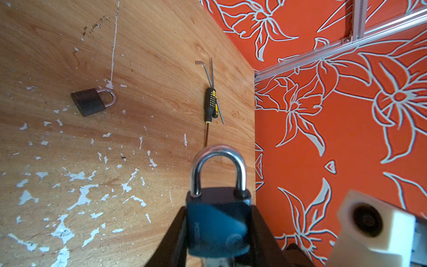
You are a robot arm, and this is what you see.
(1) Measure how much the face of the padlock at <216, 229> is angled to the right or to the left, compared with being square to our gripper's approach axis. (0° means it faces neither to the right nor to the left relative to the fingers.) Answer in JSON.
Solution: {"direction": "right", "degrees": 2}
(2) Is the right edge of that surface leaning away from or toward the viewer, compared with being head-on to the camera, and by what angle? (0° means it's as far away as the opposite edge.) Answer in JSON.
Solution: {"direction": "away", "degrees": 3}
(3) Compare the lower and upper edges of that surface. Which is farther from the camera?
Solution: lower
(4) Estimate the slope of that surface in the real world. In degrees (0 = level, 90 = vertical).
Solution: 50°
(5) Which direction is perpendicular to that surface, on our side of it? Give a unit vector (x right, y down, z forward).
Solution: (0.02, 0.08, -1.00)
